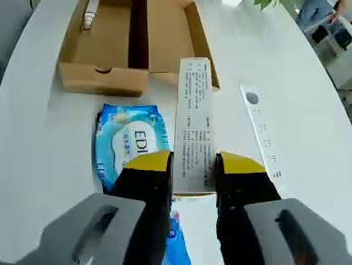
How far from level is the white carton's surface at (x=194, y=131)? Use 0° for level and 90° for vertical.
20 deg
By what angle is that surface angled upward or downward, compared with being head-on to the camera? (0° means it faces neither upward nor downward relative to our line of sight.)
26 deg up
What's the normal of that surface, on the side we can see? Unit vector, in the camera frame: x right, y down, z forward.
[-0.02, -0.43, -0.90]
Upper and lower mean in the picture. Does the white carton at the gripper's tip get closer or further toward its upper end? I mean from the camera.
further
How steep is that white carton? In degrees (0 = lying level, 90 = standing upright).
4 deg
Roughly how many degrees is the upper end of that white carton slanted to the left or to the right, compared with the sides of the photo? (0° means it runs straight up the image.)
1 deg right
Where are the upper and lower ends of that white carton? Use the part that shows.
(x=196, y=57) and (x=194, y=195)
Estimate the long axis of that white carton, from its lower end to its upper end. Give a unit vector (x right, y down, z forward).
[0.07, -0.90, 0.42]
